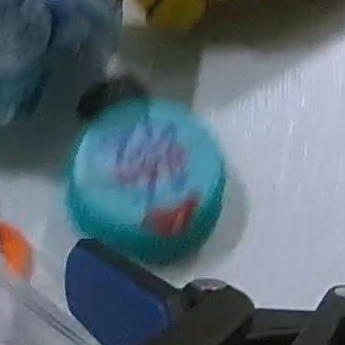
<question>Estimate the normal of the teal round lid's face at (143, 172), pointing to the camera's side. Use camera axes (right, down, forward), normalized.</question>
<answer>(0.06, -0.54, -0.84)</answer>
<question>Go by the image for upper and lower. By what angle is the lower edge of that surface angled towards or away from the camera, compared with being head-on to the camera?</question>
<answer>Towards by 33 degrees.</answer>
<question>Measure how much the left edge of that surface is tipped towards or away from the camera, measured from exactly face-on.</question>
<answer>Towards by 1 degree.</answer>
